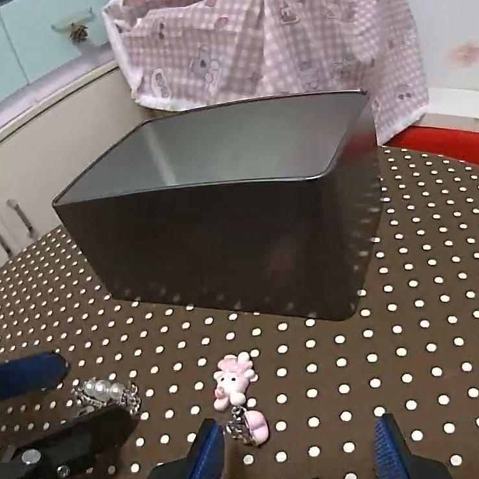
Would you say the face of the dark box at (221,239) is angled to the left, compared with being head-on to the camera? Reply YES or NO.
YES
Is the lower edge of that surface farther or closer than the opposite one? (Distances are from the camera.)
Farther
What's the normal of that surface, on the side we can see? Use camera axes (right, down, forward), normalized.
[-0.37, 0.64, -0.68]
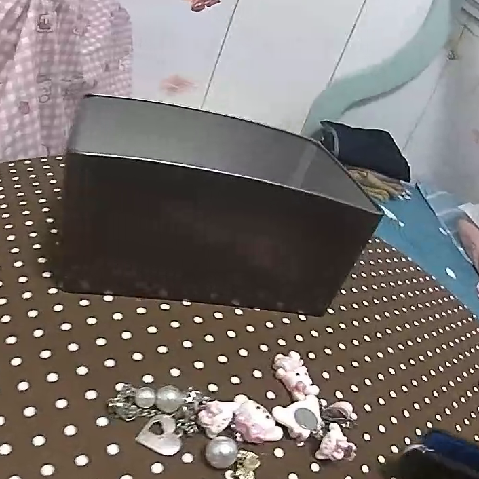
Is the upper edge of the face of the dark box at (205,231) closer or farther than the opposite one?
Closer
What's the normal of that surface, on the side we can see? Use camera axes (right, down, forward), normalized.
[0.23, 0.58, -0.79]
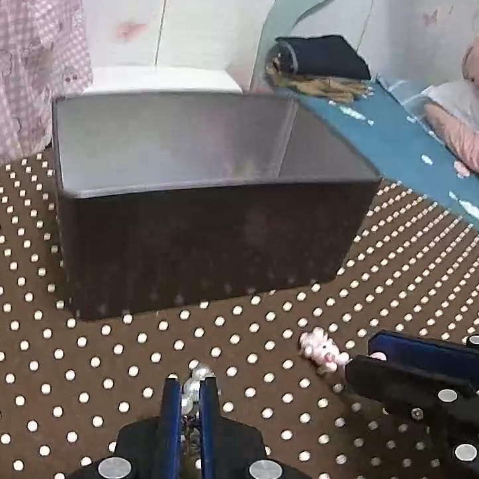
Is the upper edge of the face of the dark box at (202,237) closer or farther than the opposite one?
Closer
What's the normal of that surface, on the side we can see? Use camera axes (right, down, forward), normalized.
[0.37, 0.66, -0.65]
